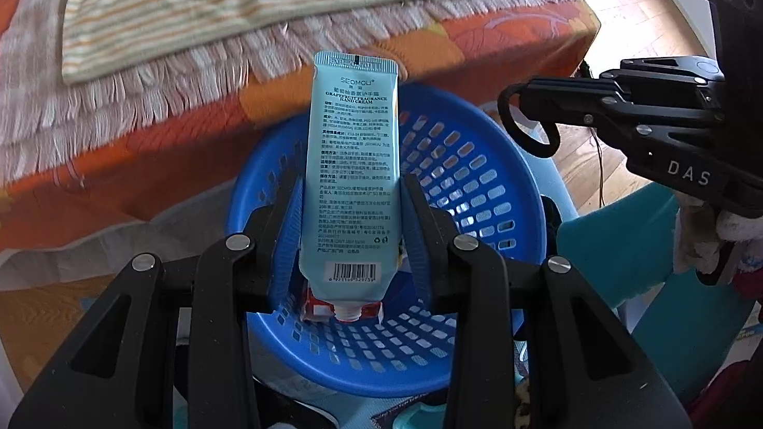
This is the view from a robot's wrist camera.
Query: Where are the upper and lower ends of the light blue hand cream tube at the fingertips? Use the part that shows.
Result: (356, 53) and (347, 321)
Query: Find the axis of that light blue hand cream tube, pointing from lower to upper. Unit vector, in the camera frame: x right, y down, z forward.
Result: (0.01, -0.99, 0.11)
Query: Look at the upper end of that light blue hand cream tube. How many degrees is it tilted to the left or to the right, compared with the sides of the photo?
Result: 2° to the right
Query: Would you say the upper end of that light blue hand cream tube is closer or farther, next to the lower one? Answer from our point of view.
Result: Farther
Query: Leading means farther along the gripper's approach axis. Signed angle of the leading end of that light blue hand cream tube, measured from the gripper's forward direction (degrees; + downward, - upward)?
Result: -48
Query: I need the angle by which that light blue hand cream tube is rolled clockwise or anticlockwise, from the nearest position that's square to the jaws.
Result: 3° clockwise
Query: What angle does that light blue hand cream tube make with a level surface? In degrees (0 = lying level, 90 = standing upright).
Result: 2°
